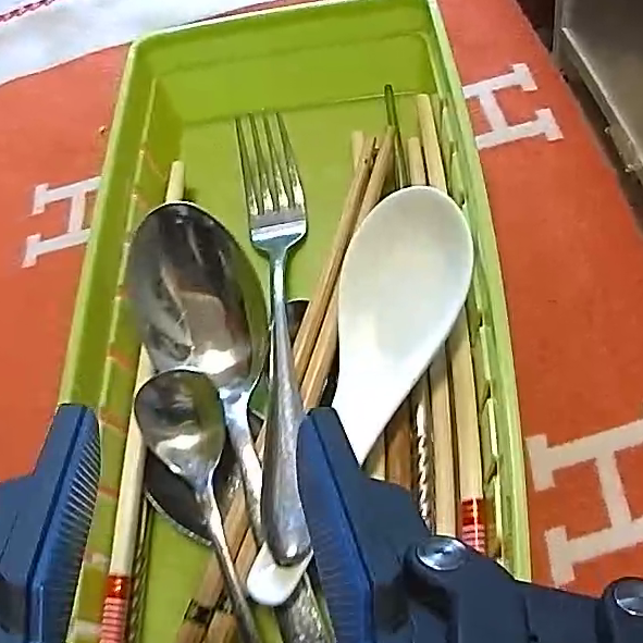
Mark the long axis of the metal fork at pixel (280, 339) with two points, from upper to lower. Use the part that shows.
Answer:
(269, 113) and (284, 565)
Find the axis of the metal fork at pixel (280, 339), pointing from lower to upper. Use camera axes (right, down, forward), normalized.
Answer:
x=-0.07, y=-0.81, z=0.58
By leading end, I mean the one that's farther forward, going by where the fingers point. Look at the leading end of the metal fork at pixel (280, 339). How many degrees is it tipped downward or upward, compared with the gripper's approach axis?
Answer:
upward by 35 degrees
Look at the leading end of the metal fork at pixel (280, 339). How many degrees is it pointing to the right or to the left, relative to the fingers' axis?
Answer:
to the right by 3 degrees
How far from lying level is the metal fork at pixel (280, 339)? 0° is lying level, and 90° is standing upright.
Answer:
7 degrees
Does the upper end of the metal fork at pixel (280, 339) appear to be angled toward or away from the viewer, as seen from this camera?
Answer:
away from the viewer
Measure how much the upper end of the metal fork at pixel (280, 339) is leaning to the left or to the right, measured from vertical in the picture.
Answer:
to the left by 2 degrees
